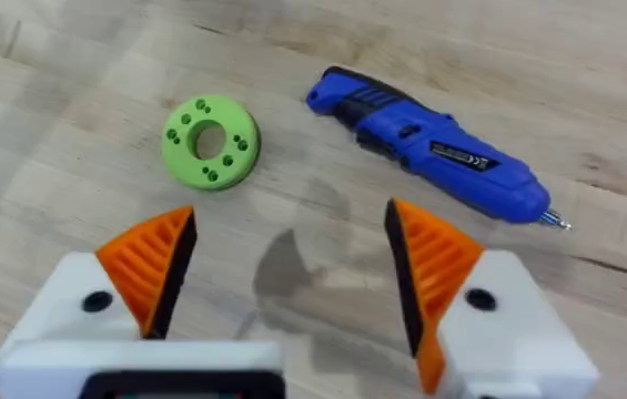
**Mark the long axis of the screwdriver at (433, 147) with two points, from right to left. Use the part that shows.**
(571, 228) and (316, 79)

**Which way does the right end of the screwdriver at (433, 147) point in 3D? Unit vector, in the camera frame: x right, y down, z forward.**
x=0.81, y=0.55, z=-0.18

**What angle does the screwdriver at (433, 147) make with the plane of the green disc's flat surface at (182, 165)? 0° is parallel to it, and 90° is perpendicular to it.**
3 deg.

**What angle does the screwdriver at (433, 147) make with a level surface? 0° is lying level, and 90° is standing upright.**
3 deg.

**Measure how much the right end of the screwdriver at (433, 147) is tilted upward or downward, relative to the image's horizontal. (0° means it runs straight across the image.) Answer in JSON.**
{"direction": "down", "degrees": 30}

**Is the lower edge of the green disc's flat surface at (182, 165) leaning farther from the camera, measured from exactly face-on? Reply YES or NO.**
NO

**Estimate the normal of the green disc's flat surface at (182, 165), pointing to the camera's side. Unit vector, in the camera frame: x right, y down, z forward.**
x=-0.07, y=-0.12, z=-0.99

